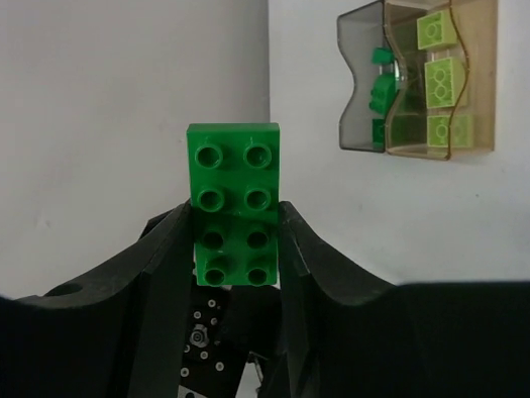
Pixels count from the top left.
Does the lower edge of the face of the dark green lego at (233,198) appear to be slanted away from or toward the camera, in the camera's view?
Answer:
Away from the camera.
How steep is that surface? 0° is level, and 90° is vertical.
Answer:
67°.
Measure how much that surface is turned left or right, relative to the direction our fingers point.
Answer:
1° right.
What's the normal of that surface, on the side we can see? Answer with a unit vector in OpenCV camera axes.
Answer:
[0.04, 0.42, -0.91]
